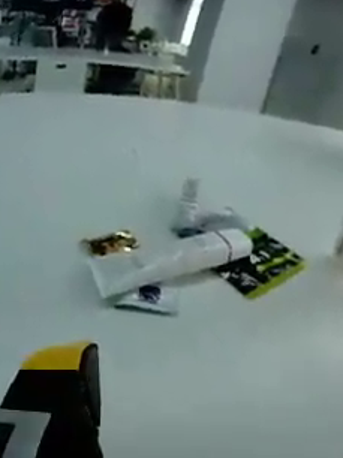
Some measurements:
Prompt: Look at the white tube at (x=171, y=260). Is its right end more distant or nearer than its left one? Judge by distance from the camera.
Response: More distant.

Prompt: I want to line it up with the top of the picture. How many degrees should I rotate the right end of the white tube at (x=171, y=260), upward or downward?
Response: Turn it 15 degrees down.

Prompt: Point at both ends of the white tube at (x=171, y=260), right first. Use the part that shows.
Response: (x=250, y=238) and (x=94, y=280)

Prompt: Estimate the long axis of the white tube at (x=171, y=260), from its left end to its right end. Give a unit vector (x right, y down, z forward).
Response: [0.91, -0.20, 0.37]

